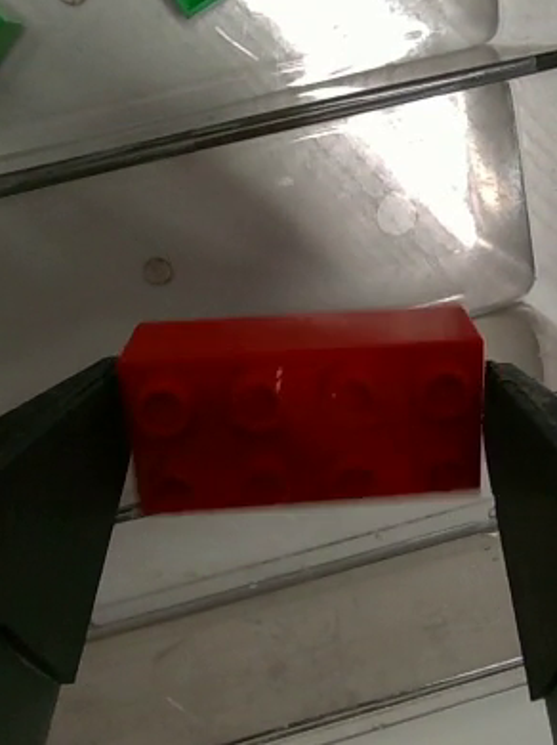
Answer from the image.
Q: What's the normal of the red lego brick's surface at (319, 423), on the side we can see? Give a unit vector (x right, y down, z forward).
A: x=-0.04, y=0.34, z=-0.94
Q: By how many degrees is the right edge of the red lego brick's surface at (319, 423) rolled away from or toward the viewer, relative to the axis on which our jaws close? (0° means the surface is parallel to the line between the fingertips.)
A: Away from the viewer by 2 deg.
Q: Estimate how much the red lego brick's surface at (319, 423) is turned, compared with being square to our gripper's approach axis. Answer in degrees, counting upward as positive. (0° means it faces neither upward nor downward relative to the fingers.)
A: 37
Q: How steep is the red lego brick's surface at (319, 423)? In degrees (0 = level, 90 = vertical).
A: 8 deg.
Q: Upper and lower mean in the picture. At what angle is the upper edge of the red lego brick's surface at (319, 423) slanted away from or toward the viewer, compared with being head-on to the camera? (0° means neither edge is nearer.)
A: Toward the viewer by 23 deg.
